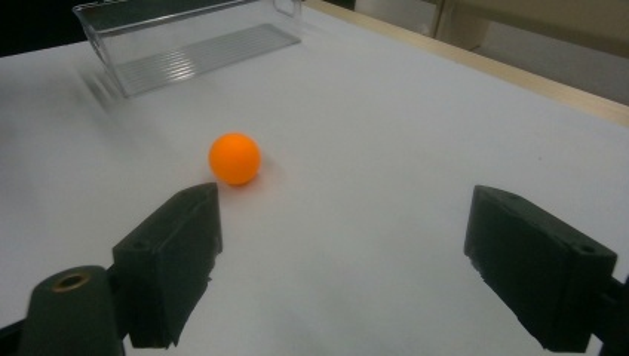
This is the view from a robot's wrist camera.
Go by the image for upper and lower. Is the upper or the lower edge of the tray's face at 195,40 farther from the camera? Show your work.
Normal (right, down, forward): [0.63, 0.58, -0.52]
Result: The lower edge.

